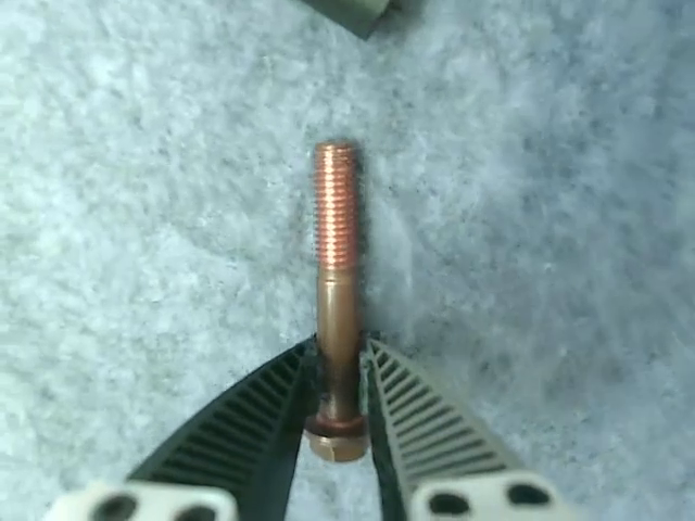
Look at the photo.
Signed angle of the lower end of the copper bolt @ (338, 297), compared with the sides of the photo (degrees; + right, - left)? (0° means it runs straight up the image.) 0
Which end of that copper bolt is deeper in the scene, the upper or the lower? Lower.
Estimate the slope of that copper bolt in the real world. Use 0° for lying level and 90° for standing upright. 11 degrees.
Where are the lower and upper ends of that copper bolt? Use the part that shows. (339, 460) and (338, 142)
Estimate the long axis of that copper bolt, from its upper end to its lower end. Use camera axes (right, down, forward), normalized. (0.00, 0.98, 0.22)
